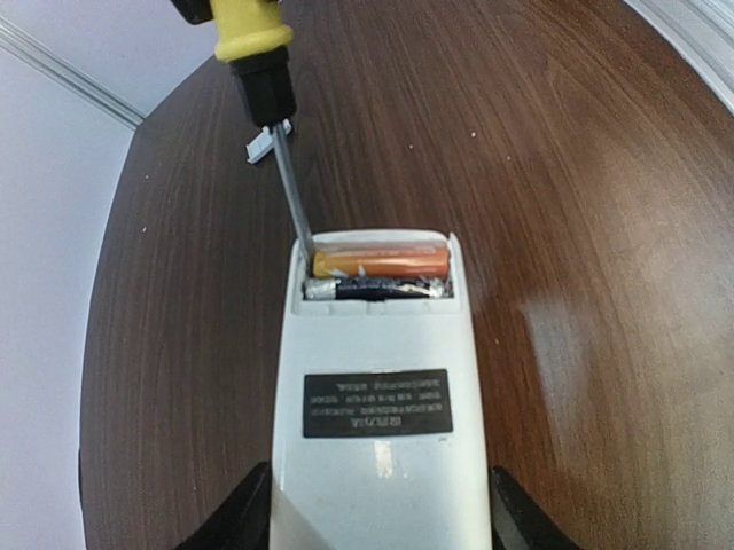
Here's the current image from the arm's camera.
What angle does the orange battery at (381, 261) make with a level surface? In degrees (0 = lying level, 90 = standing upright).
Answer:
28 degrees.
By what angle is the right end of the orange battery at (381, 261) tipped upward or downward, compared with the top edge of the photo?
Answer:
Up by 2 degrees.
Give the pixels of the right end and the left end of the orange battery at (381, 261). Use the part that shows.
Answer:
(448, 258) and (313, 264)
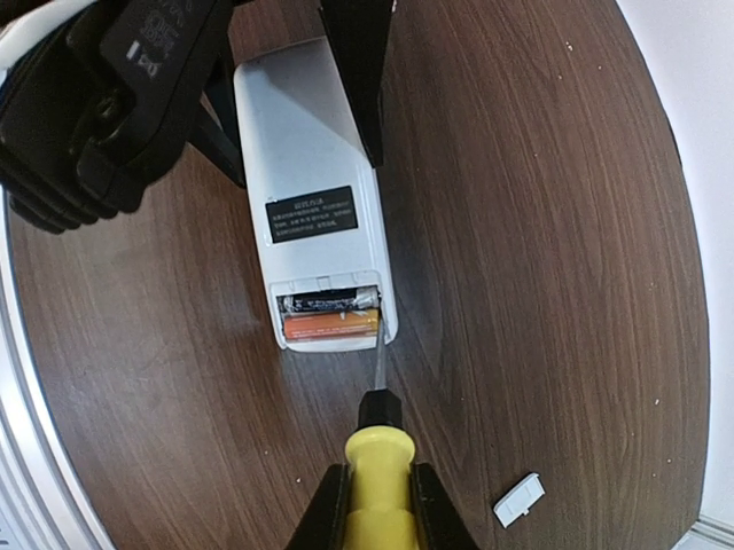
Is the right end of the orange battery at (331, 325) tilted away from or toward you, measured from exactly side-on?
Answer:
Toward.
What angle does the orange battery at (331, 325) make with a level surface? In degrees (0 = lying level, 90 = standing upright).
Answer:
25 degrees.
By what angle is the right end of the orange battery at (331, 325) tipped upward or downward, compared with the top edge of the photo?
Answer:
Up by 4 degrees.
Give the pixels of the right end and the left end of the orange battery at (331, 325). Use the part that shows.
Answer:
(378, 322) and (284, 328)
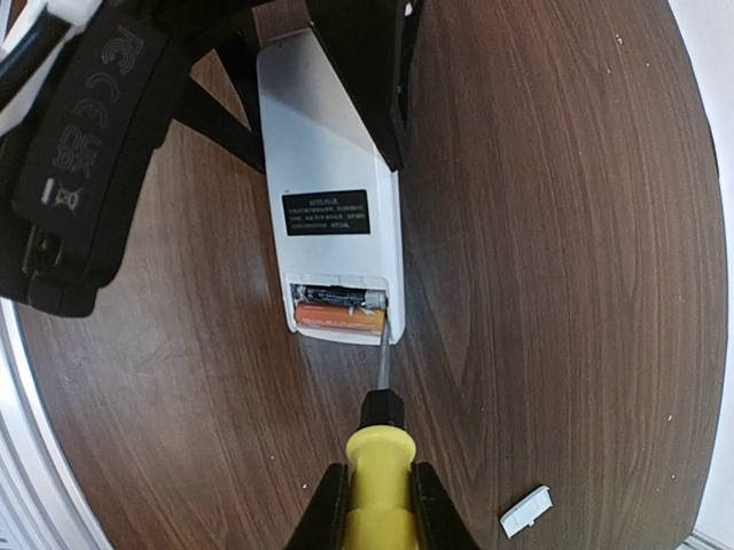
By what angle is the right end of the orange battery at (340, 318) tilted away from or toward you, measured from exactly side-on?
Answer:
Toward by 22 degrees.
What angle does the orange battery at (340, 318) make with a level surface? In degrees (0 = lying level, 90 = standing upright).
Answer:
34 degrees.
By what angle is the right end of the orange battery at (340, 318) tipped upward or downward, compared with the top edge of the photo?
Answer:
Down by 5 degrees.
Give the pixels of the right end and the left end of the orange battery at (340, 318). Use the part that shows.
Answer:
(384, 322) and (296, 314)
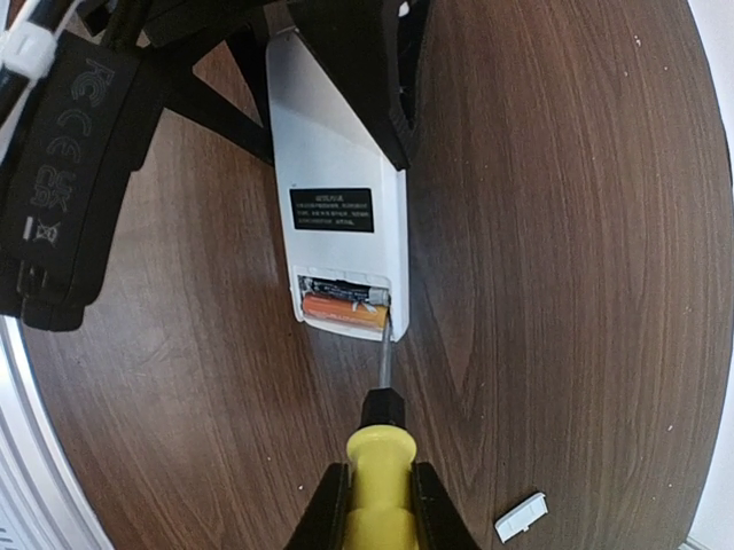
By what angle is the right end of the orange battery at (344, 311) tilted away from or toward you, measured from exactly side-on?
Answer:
Toward by 25 degrees.
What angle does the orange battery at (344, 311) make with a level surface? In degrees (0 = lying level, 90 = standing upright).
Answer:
37 degrees.
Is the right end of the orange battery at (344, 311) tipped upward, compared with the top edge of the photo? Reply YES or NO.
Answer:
NO
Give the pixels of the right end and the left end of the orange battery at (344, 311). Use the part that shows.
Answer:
(386, 319) and (302, 303)
